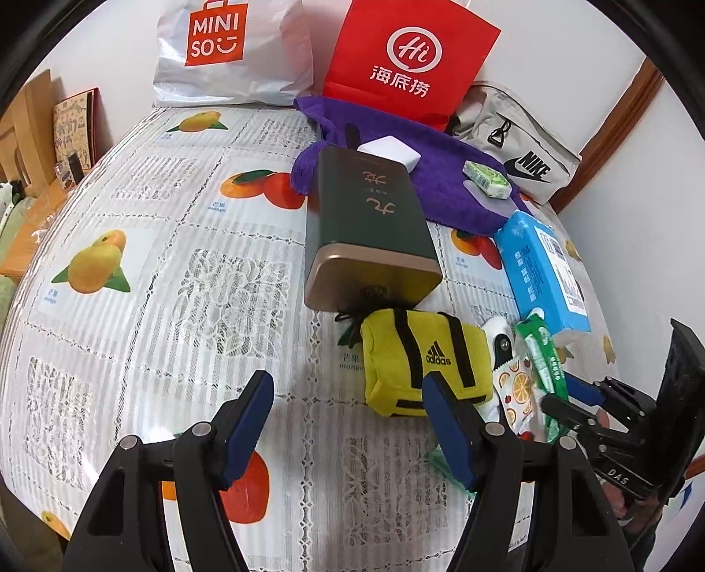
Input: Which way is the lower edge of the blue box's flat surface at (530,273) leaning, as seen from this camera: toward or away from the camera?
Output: toward the camera
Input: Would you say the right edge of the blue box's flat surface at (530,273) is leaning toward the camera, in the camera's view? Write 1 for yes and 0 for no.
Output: 1
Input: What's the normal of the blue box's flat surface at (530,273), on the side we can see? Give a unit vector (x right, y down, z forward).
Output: [-0.97, -0.10, -0.24]
